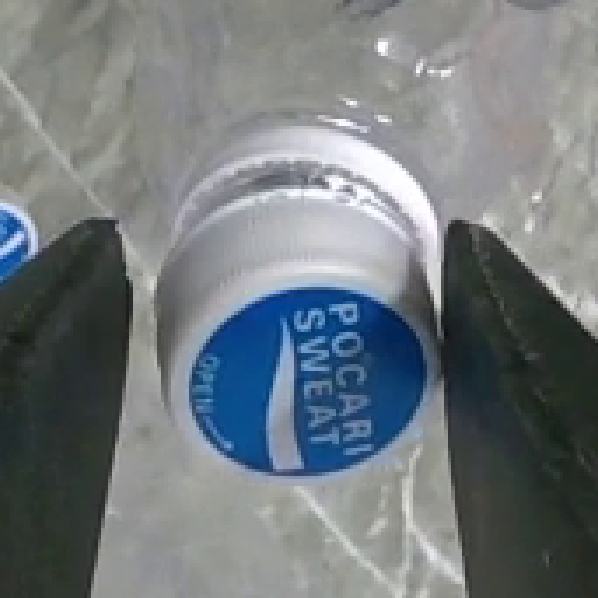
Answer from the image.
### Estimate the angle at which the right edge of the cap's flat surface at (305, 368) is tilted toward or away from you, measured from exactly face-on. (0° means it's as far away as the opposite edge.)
away by 3°

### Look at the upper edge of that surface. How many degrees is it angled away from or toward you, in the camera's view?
toward by 34°

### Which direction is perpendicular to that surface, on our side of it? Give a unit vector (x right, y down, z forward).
[0.04, 0.52, -0.85]

